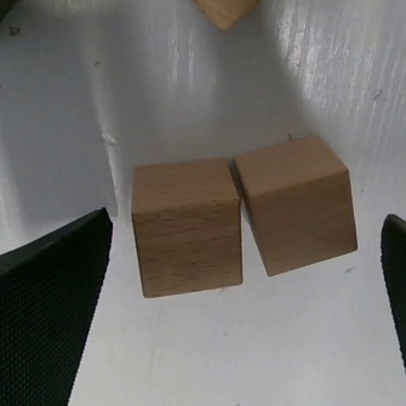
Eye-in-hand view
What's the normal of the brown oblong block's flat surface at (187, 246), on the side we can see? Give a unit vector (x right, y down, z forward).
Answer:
x=0.09, y=0.44, z=-0.89
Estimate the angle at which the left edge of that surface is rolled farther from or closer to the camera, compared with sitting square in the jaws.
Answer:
Closer by 12 degrees.
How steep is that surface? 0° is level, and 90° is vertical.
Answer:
3 degrees.
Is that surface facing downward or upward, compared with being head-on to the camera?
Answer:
Down.
